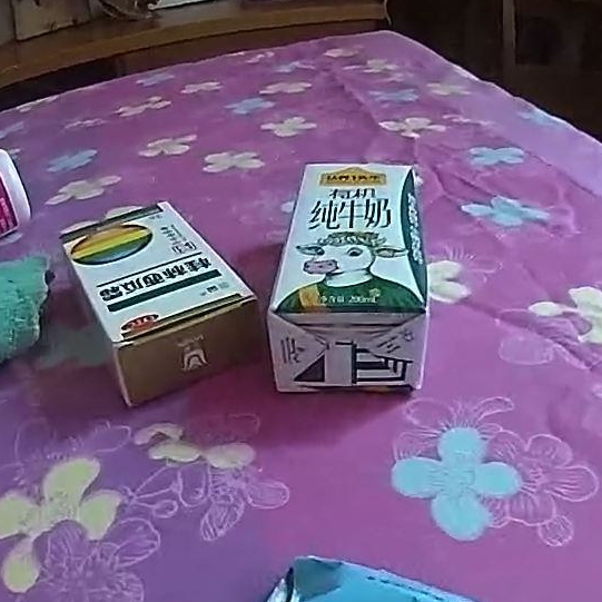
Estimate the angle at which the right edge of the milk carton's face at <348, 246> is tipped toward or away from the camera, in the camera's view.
Toward by 4°
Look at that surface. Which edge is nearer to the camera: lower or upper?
Lower
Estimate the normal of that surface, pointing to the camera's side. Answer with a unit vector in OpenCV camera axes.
(-0.08, -0.83, -0.55)
